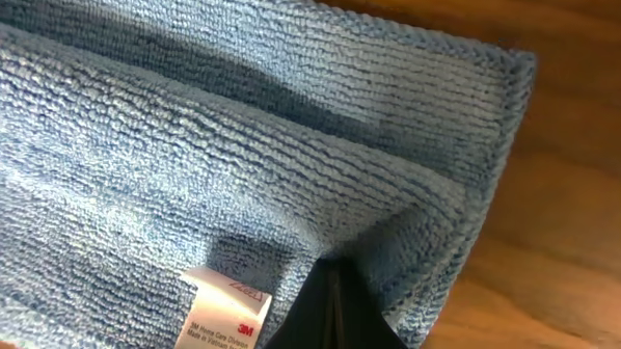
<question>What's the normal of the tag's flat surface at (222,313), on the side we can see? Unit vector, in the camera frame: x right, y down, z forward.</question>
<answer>x=-0.19, y=0.27, z=-0.94</answer>
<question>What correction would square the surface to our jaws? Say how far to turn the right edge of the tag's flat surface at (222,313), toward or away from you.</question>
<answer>Turn it 7 degrees away from me.</answer>
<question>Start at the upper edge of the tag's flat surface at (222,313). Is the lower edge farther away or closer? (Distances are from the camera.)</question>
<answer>Farther away.</answer>
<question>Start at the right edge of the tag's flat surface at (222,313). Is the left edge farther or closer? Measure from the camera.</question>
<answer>Farther.</answer>
